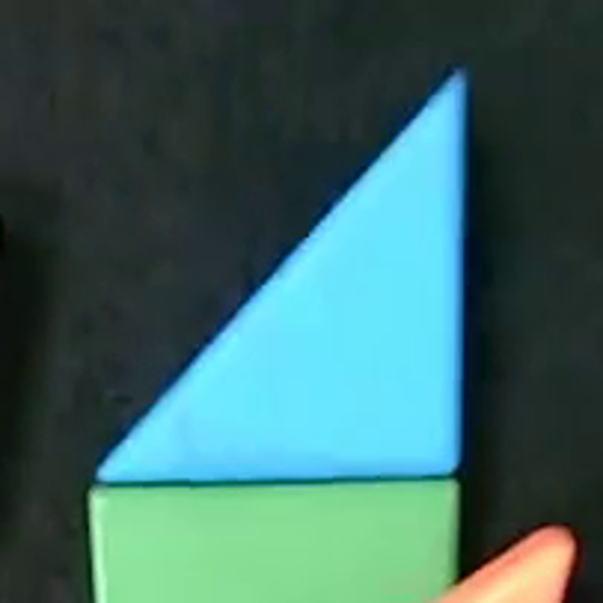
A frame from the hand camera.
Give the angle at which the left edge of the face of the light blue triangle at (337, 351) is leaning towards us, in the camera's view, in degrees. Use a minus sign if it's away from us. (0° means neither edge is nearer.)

2

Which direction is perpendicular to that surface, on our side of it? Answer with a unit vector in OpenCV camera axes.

(0.01, -0.01, -1.00)

